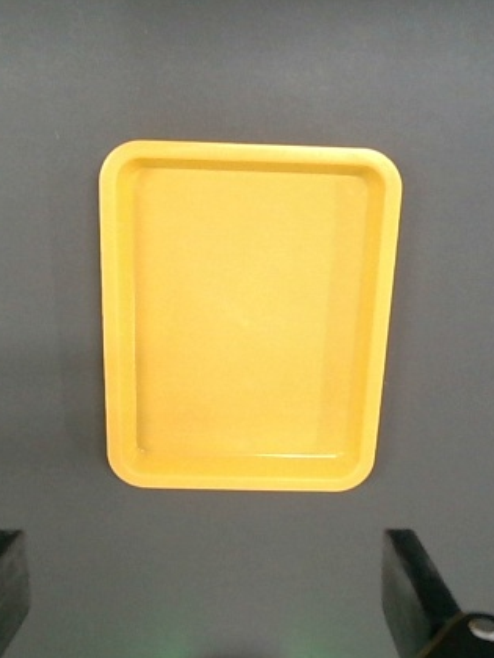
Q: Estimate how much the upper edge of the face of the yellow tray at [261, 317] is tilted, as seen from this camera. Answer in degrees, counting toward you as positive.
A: 14
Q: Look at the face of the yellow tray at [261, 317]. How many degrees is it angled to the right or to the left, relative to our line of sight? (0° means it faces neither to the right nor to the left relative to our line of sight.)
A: to the right by 3°
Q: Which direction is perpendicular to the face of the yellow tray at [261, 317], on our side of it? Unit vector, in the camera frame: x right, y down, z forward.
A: [0.04, 0.27, -0.96]
